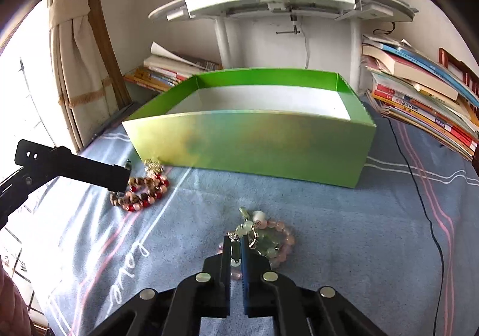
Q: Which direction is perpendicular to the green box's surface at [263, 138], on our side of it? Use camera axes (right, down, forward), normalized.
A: x=-0.30, y=0.67, z=-0.68
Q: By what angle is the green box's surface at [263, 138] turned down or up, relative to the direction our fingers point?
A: Down by 38°
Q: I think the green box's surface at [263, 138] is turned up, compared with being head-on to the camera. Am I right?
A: No
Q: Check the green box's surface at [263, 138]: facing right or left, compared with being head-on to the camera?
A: Left
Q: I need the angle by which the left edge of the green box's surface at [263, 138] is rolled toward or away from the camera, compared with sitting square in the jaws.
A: Away by 18°
